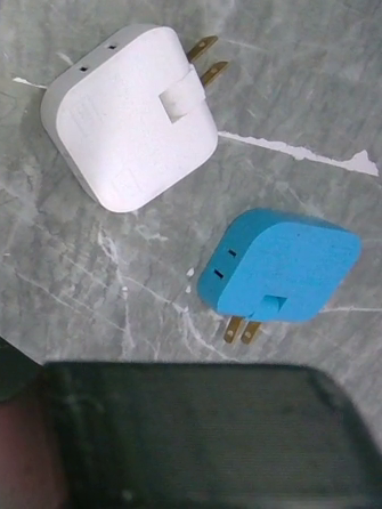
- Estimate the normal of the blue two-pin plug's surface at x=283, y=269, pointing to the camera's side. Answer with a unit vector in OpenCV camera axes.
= (0.54, 0.49, -0.68)
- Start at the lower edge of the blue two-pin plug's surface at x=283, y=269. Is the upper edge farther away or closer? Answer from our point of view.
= Closer
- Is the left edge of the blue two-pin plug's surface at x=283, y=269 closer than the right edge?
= Yep
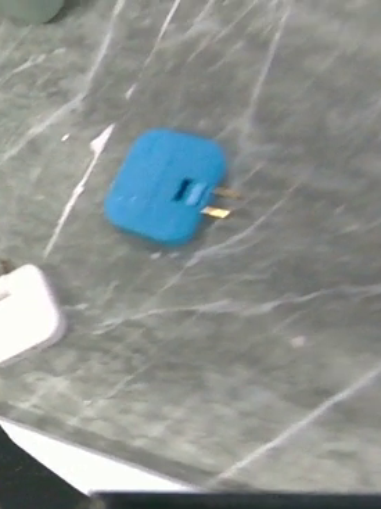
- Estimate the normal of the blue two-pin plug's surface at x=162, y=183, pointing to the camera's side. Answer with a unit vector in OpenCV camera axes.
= (-0.15, -0.25, -0.96)
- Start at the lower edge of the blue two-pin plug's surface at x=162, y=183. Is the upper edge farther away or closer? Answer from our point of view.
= Farther away
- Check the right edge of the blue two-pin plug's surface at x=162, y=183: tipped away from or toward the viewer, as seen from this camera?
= Toward the viewer
